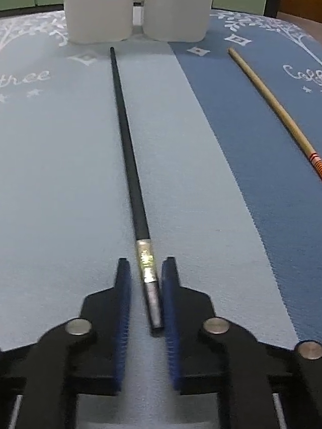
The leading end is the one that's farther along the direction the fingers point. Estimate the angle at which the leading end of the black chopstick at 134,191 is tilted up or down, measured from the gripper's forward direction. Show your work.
Ends: upper 111,48; lower 159,334
Axis, lower to upper (right, down, forward): x=-0.18, y=-0.81, z=0.56
Fingers: x=-0.06, y=-0.35, z=0.94
Result: 35° up

